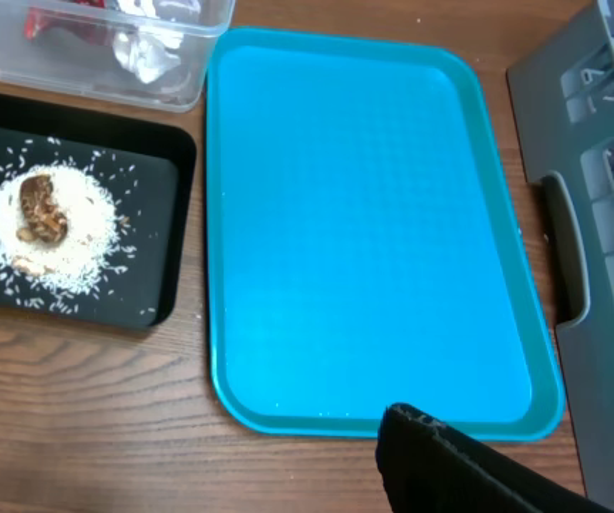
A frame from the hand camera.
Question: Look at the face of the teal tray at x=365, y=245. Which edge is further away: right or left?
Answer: right

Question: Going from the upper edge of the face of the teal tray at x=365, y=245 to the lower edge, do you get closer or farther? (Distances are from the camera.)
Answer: closer

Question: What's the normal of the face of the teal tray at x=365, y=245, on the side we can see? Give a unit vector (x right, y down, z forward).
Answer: [0.38, -0.35, -0.85]

